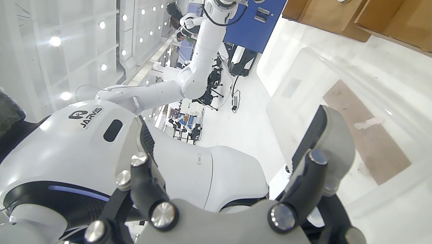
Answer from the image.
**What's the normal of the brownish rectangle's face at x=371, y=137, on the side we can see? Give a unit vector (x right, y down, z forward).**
x=-0.94, y=-0.22, z=-0.26

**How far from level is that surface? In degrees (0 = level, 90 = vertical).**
1°

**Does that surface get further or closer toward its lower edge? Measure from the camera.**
closer

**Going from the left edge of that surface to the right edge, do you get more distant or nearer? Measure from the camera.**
nearer

